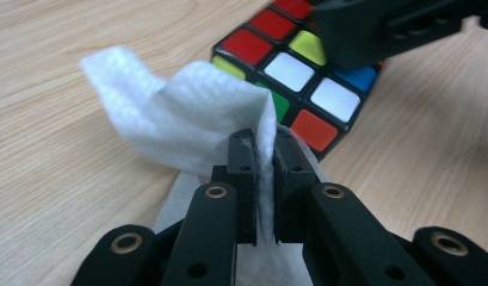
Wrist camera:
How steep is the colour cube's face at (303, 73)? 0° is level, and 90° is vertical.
8 degrees
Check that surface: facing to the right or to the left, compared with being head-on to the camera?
right
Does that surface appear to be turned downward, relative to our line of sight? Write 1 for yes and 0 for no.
0
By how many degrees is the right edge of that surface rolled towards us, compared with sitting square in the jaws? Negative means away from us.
-3
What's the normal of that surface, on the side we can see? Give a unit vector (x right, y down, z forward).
x=0.09, y=-0.42, z=-0.90
